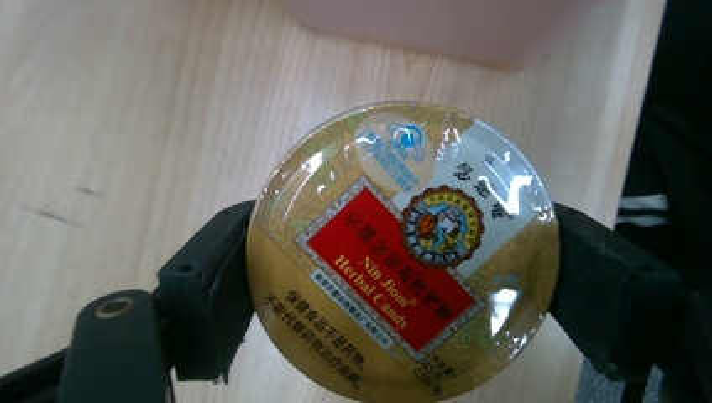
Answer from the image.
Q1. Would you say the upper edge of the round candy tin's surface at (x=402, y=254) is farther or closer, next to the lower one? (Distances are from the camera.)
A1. closer

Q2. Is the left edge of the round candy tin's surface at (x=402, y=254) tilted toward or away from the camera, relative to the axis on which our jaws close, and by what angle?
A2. 1 degree toward

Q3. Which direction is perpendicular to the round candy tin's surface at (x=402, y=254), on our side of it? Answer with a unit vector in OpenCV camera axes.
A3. (0.01, 0.09, -1.00)

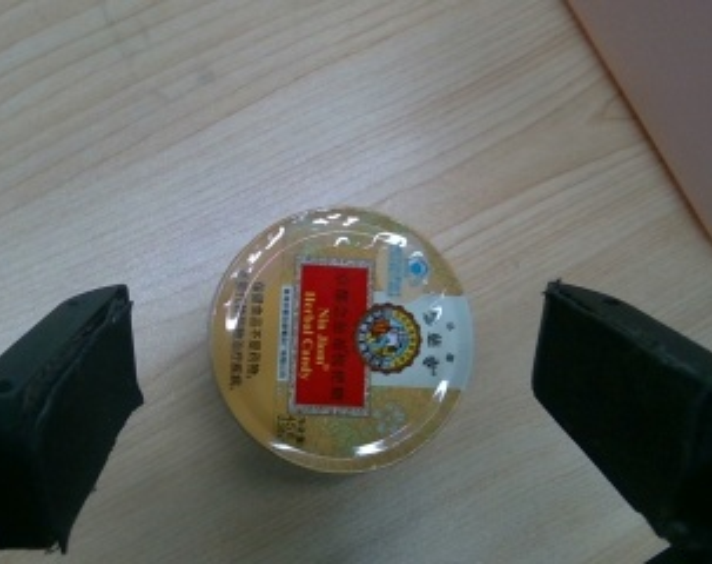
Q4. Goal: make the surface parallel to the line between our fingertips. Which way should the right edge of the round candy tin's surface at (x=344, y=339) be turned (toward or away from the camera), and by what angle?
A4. turn it 5 degrees toward the camera

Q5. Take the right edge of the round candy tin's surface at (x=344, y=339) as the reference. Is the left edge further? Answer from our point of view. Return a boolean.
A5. false

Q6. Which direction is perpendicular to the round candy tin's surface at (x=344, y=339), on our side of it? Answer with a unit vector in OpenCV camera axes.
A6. (0.23, -0.12, -0.97)

